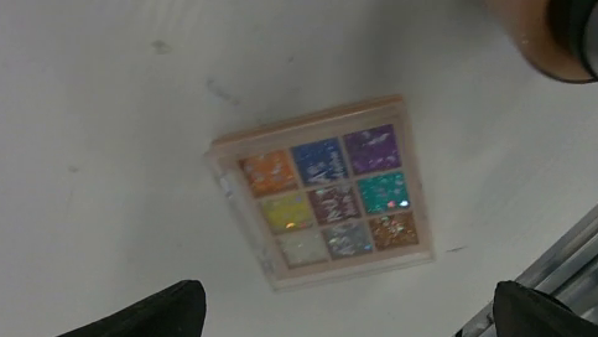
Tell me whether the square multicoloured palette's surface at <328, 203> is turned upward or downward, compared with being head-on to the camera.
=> down
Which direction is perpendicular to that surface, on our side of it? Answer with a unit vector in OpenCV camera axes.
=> (-0.08, 0.54, -0.84)
